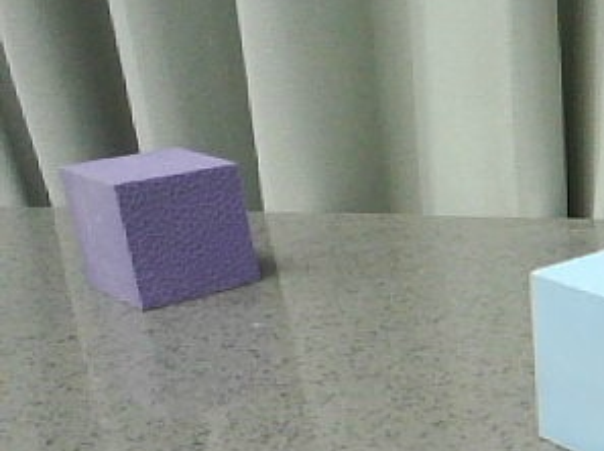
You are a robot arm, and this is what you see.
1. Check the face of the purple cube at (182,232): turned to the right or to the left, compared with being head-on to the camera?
right
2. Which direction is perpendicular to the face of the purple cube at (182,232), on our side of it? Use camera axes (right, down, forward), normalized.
(0.54, 0.12, -0.83)
